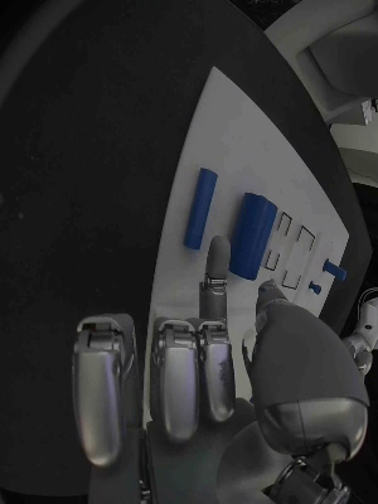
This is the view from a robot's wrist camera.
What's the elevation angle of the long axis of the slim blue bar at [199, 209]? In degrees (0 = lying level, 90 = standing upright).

2°

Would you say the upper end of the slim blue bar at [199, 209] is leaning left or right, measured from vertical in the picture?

right

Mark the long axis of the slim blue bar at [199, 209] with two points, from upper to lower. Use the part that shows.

[209, 169] and [191, 248]

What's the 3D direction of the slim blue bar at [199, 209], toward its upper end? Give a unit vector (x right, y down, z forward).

x=0.23, y=-0.95, z=-0.22

